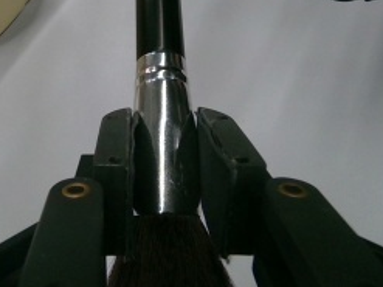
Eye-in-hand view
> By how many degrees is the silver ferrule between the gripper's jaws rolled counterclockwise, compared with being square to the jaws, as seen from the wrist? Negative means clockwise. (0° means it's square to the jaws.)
2
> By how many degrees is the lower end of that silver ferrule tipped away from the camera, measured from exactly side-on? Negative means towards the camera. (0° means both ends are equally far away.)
-10
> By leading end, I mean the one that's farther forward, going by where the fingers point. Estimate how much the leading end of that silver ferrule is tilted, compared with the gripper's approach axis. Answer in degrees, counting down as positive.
-61
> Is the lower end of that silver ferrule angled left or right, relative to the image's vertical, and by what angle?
3 deg right
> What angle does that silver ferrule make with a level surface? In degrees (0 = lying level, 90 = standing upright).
11 deg
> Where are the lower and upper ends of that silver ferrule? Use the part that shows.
[168, 213] and [161, 52]
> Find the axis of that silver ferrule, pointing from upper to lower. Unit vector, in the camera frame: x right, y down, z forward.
(0.05, 0.99, -0.12)
